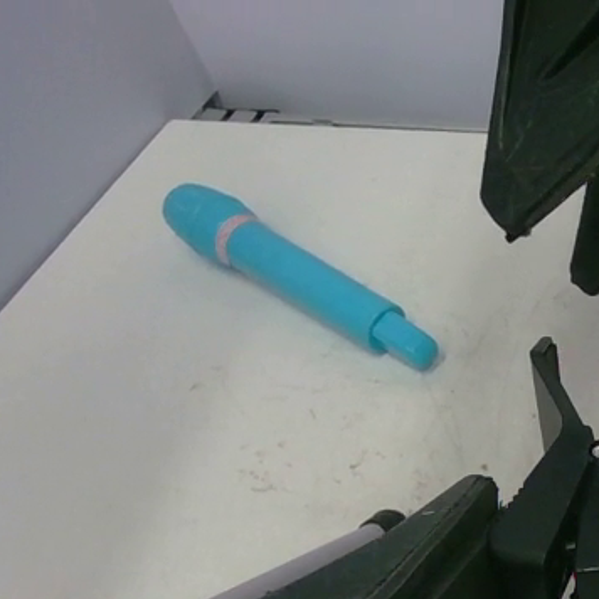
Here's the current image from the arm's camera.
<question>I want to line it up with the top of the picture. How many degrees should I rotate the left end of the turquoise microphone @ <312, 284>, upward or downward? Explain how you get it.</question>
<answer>Ends: left <166, 196>; right <436, 360>
Result: Turn it down by 31 degrees</answer>
